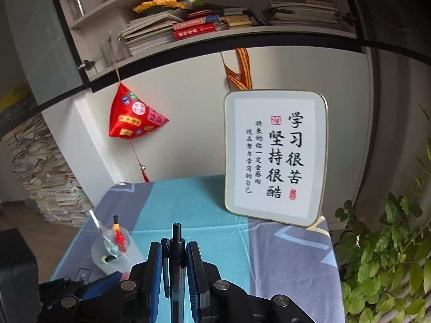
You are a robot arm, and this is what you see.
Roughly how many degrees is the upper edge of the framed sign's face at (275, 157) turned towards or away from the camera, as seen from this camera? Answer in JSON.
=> {"direction": "towards", "degrees": 5}
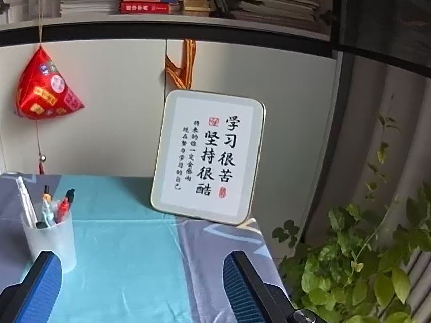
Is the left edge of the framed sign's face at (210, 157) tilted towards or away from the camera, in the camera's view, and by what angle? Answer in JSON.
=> {"direction": "away", "degrees": 5}
